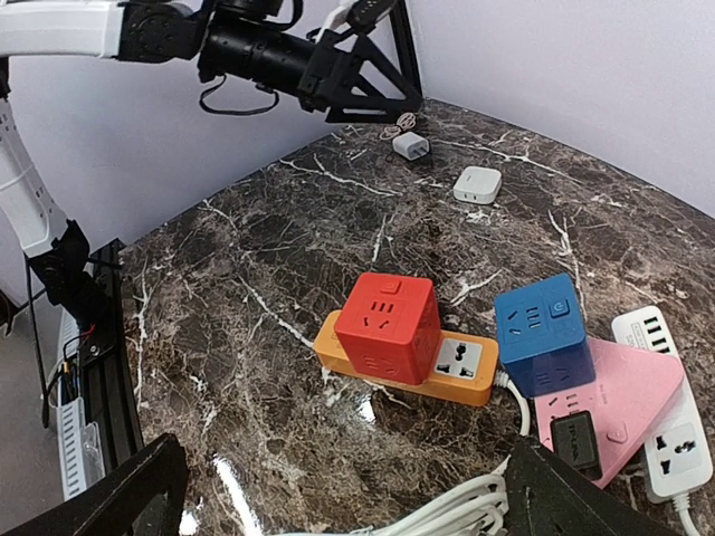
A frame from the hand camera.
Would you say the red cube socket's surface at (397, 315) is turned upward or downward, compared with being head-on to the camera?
up
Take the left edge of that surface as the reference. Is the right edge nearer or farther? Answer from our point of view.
nearer
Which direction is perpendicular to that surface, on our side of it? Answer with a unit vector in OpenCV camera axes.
[-0.27, -0.67, -0.69]
